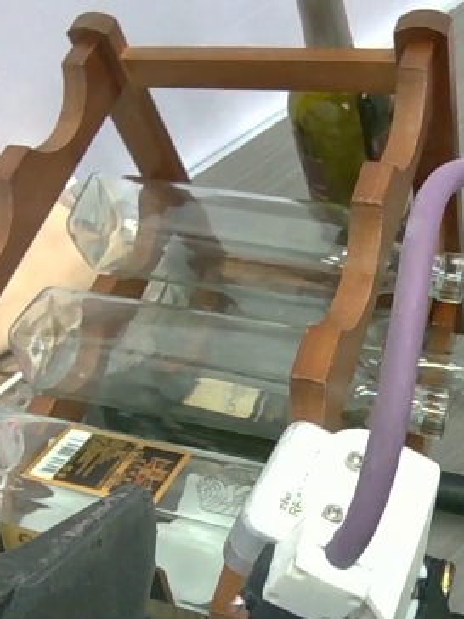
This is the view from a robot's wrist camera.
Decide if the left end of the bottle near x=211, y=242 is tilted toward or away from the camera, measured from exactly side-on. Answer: Away.
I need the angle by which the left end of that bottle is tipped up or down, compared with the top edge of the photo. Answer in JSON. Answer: {"direction": "up", "degrees": 12}
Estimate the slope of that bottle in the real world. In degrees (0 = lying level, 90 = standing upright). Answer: 0°.
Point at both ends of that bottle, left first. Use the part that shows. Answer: x=69, y=212 and x=344, y=270
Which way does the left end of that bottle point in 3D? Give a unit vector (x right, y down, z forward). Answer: (-0.85, -0.20, 0.50)
